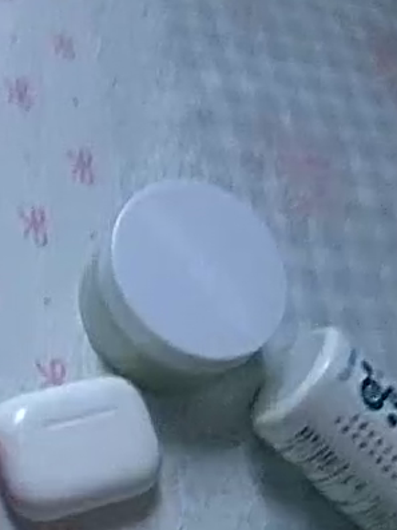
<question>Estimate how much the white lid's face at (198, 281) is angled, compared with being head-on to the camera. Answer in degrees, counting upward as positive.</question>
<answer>25</answer>
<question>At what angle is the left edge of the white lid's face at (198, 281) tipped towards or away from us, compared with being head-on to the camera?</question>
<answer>Towards by 25 degrees</answer>
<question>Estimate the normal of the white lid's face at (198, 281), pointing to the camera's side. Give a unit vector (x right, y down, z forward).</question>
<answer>[0.38, -0.40, -0.83]</answer>
